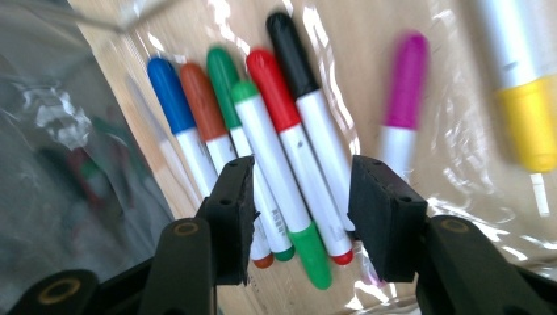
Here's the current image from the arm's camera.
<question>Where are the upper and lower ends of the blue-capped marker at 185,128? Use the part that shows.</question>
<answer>155,57 and 212,193</answer>
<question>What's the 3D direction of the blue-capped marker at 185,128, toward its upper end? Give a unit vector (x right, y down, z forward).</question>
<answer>(-0.34, -0.92, -0.19)</answer>
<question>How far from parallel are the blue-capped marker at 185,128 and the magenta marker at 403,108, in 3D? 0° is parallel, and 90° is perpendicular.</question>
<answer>24°.</answer>
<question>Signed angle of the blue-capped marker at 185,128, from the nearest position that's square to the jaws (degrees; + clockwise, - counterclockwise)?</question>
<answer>-20</answer>
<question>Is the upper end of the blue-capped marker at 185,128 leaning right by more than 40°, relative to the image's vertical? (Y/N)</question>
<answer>N</answer>
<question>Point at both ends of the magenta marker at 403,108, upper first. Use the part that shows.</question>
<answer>416,31 and 392,177</answer>
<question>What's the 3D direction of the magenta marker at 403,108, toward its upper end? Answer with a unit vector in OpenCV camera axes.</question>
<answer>(0.08, -0.98, -0.20)</answer>
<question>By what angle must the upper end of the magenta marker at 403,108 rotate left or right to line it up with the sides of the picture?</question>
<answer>Turn it left by 10°.</answer>
